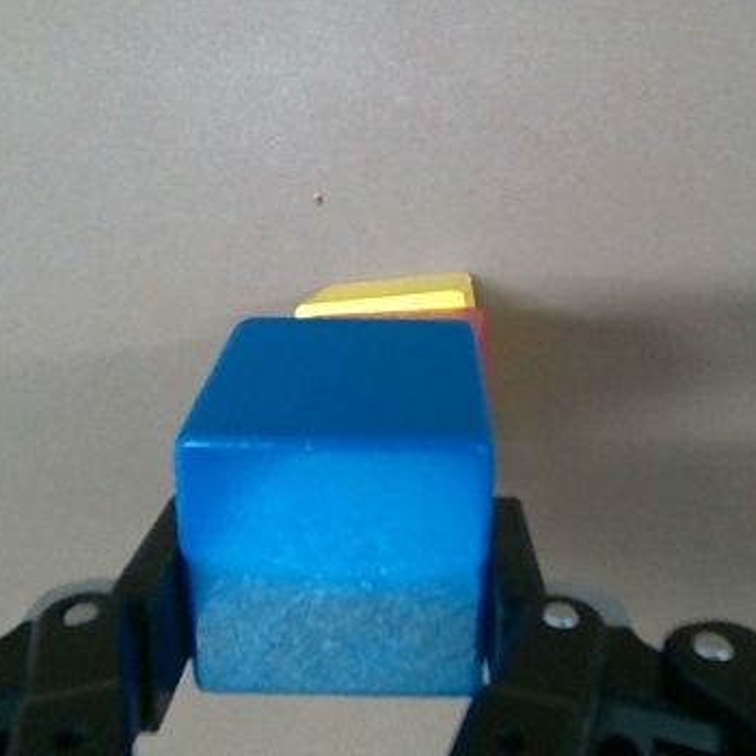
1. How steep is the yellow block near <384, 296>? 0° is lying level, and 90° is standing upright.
5°
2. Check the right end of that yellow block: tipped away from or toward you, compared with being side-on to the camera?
Toward
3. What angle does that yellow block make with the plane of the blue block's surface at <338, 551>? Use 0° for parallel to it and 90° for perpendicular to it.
10°
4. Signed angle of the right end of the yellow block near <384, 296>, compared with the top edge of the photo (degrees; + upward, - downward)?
5
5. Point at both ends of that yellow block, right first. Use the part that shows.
<474, 288> and <294, 304>
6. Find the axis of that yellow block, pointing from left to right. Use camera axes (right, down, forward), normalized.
(0.96, -0.06, -0.26)
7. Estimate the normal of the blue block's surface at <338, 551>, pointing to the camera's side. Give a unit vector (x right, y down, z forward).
(-0.05, 0.36, -0.93)
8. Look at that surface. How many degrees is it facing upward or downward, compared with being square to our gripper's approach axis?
5° down
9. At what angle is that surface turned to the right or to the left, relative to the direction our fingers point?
2° left
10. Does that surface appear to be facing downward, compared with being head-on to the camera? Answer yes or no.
Yes
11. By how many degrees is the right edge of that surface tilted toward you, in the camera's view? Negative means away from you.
6
